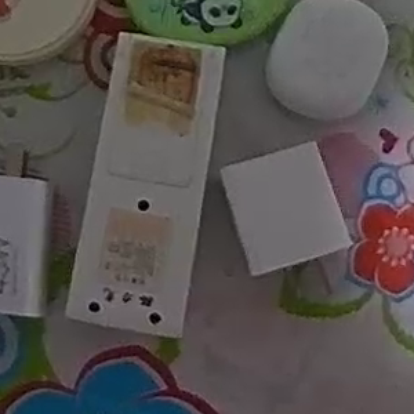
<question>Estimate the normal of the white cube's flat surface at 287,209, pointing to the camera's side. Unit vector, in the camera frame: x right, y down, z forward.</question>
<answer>[0.01, -0.12, -0.99]</answer>
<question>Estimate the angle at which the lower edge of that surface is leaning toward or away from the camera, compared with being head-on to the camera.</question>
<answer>7° toward the camera</answer>
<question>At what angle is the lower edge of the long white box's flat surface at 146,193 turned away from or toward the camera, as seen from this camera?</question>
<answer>6° toward the camera</answer>
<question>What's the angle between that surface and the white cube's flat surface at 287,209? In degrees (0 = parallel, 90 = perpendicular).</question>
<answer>2°</answer>
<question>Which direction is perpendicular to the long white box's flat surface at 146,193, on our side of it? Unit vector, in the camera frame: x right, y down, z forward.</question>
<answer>[0.00, -0.09, -1.00]</answer>
